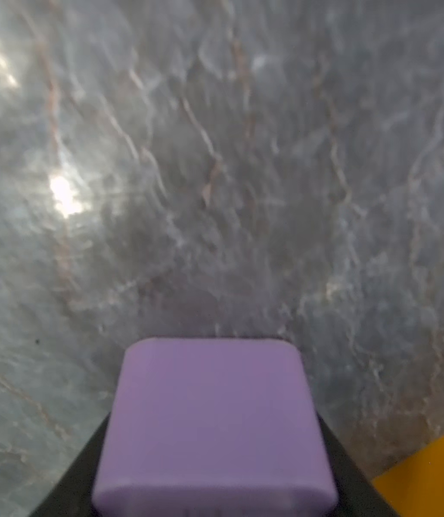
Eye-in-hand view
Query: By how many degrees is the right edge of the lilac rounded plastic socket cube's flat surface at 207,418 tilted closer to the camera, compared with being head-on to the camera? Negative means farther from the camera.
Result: -2
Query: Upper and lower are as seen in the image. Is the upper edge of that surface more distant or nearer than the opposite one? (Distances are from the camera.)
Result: more distant
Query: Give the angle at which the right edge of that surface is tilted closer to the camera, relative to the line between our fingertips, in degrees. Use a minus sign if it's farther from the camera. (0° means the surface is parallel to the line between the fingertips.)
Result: -1
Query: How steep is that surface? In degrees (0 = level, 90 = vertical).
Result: 79°
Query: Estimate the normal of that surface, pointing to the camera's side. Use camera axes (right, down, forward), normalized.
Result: x=0.06, y=-0.69, z=-0.72
